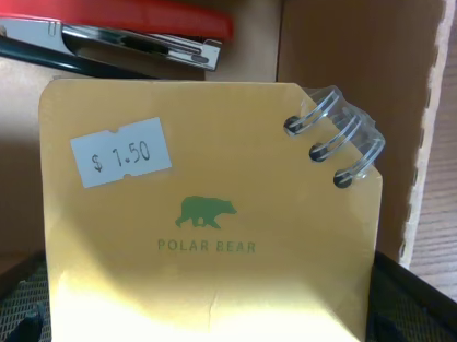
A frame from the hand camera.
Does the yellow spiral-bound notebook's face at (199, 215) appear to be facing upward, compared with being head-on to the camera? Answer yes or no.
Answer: No
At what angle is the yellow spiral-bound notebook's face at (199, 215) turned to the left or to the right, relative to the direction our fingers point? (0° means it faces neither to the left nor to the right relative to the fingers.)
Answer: 1° right
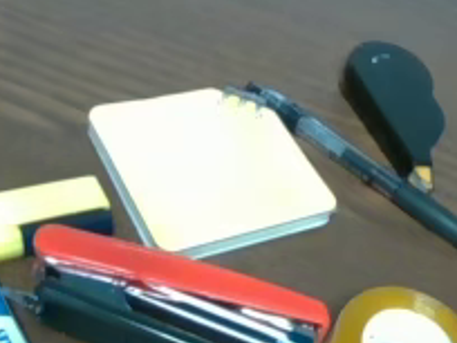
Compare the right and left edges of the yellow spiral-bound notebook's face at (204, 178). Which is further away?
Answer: Right
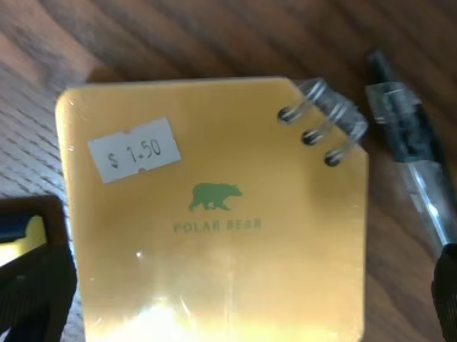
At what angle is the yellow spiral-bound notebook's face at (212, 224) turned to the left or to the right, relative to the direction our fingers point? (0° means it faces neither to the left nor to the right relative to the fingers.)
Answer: 3° right
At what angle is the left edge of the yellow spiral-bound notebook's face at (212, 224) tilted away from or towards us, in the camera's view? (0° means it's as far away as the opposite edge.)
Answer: 3° away
